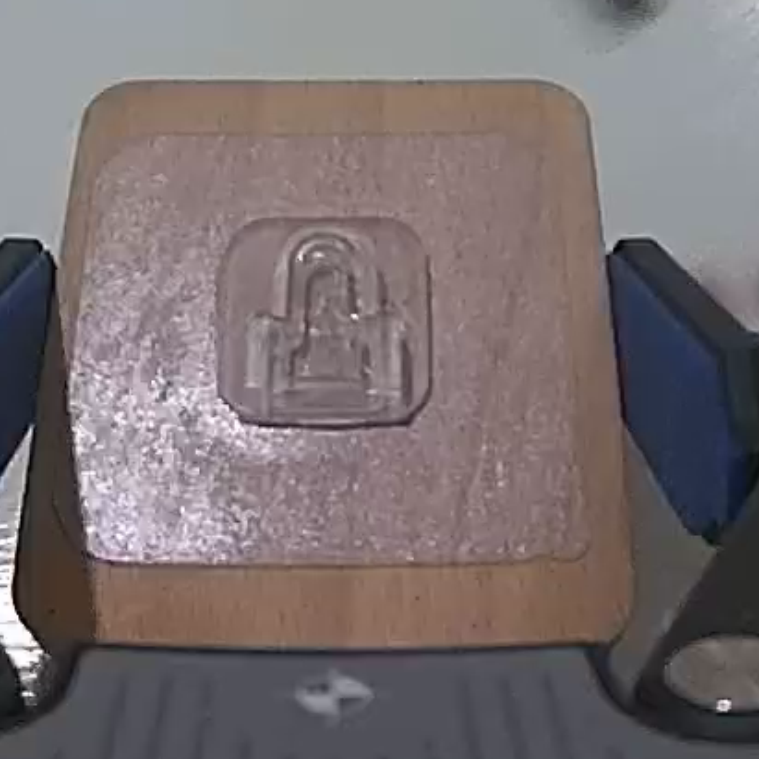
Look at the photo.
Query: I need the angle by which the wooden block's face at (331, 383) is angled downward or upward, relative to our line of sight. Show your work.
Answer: Normal (right, down, forward): x=0.02, y=-0.34, z=-0.94
Result: 20° up
